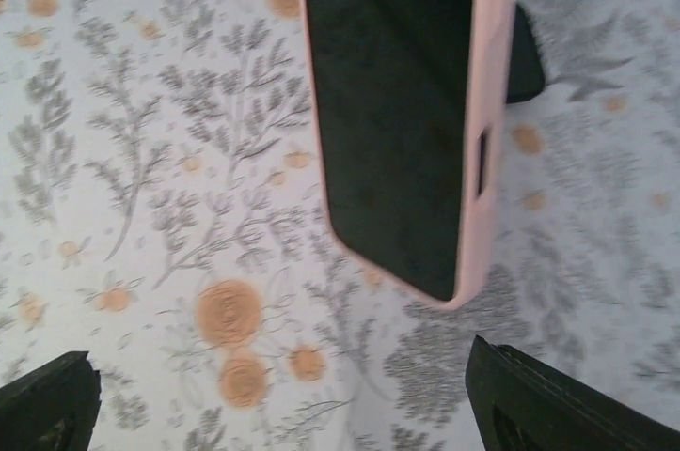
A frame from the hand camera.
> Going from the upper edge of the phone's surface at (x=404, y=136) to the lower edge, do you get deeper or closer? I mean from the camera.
deeper
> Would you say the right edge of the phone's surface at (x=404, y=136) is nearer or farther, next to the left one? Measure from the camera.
nearer
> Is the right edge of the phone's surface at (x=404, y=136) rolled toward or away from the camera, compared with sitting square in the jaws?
toward
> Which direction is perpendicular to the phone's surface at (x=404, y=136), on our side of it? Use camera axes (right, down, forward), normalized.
(-0.80, 0.35, -0.50)
